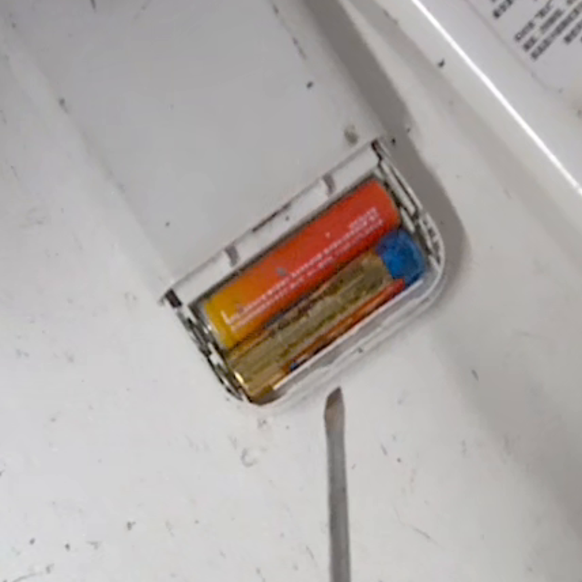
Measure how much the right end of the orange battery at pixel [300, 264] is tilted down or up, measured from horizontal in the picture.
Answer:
up by 37°
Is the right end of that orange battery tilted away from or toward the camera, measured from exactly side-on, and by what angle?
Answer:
away by 3°
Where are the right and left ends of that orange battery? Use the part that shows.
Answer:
[390, 195] and [210, 331]
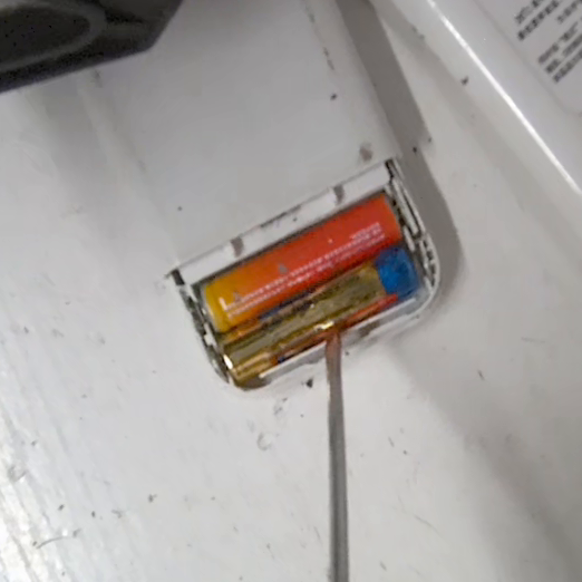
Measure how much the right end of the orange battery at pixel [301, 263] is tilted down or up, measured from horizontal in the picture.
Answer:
up by 29°
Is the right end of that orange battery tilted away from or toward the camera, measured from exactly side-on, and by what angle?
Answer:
0°
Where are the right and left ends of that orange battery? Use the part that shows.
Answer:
[394, 212] and [208, 314]
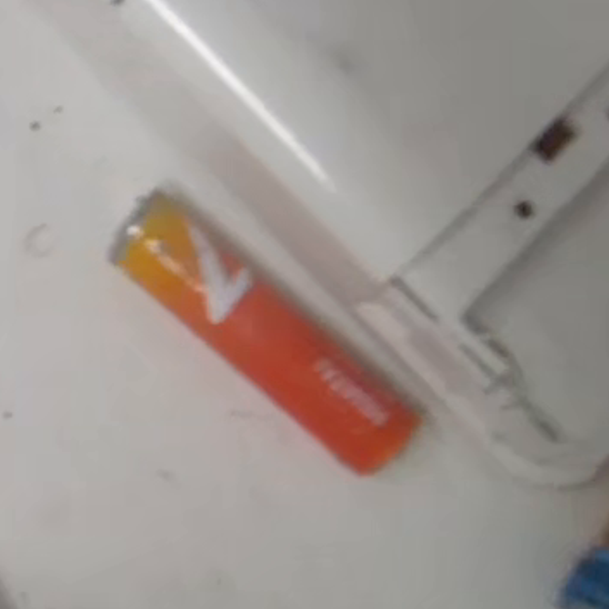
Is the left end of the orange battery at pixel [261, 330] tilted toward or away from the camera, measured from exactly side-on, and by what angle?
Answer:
toward by 7°
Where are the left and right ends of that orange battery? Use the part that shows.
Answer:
[132, 213] and [398, 455]
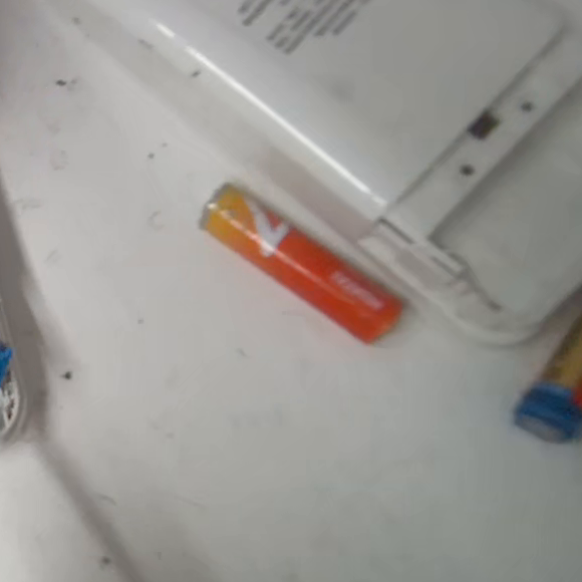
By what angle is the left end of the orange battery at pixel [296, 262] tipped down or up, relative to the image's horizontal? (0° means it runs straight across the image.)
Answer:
up by 35°
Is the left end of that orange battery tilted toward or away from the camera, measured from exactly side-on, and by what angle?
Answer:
toward by 1°
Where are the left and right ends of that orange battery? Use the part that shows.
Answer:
[209, 201] and [390, 328]
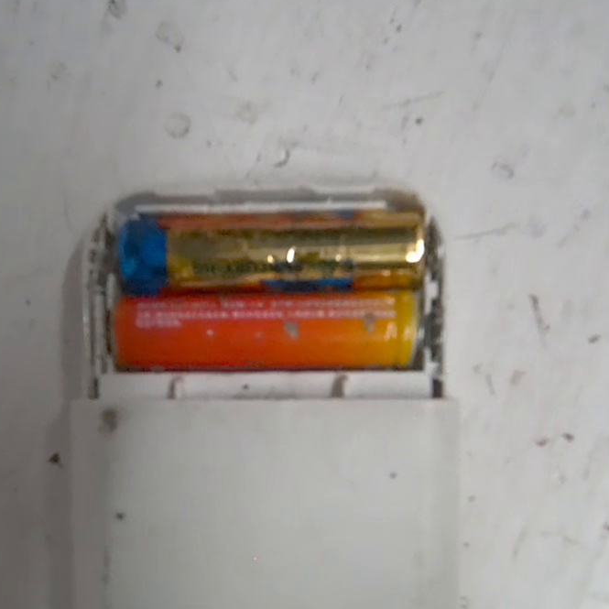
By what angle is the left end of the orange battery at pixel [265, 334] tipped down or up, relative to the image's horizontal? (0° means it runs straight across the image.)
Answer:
0°
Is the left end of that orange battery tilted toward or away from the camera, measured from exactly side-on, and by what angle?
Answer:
away by 6°
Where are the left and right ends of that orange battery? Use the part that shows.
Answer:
[112, 334] and [419, 333]
